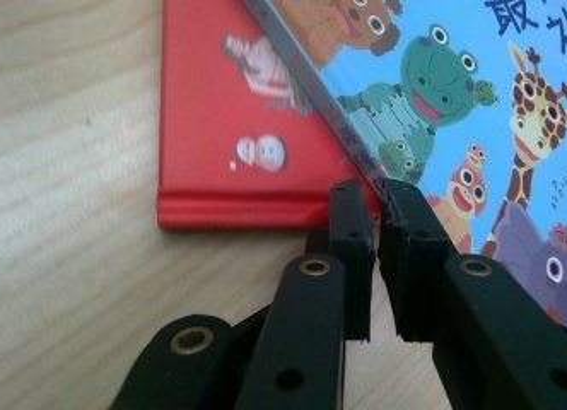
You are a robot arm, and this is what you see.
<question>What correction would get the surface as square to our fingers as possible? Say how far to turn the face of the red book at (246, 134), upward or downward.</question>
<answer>Turn it down by 29 degrees</answer>
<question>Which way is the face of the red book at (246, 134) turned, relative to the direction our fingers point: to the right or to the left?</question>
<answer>Right</answer>
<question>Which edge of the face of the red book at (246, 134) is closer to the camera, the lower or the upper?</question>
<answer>Lower</answer>
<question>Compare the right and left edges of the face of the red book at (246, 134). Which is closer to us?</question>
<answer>Left</answer>
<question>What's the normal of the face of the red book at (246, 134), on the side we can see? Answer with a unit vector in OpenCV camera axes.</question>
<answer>(0.30, -0.18, -0.94)</answer>
